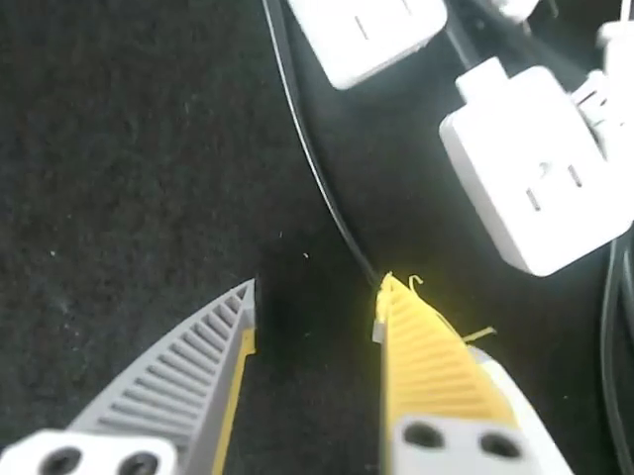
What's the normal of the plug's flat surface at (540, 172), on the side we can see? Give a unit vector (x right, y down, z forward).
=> [0.03, 0.13, -0.99]
